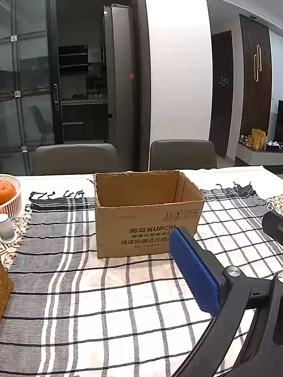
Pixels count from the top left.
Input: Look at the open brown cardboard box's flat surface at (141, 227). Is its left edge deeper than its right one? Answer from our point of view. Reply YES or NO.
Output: NO
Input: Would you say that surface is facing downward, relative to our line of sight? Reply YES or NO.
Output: YES
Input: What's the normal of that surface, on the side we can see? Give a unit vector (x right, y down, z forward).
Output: x=0.22, y=0.51, z=-0.83
